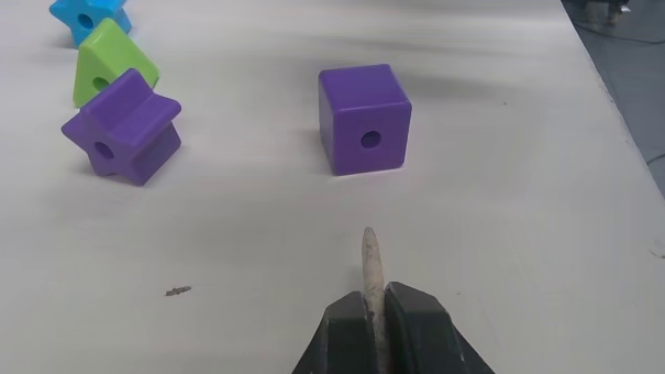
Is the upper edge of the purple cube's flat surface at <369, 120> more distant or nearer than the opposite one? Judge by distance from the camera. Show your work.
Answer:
Normal (right, down, forward): [0.17, 0.59, -0.79]
Result: nearer
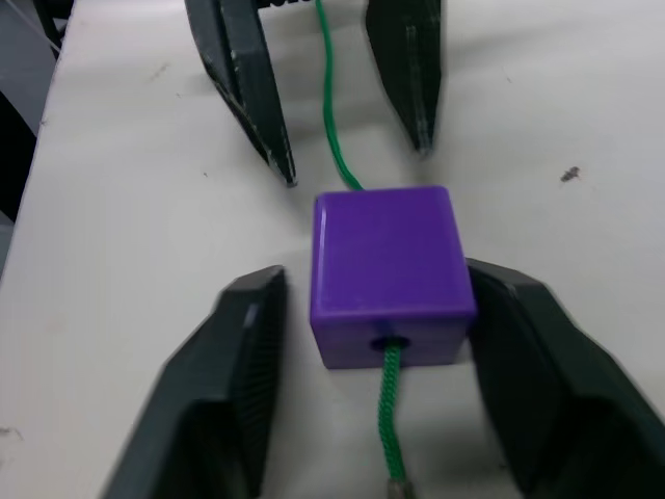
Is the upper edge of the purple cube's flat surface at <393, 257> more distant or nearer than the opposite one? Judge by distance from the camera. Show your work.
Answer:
Normal (right, down, forward): [-0.09, -0.55, -0.83]
Result: more distant
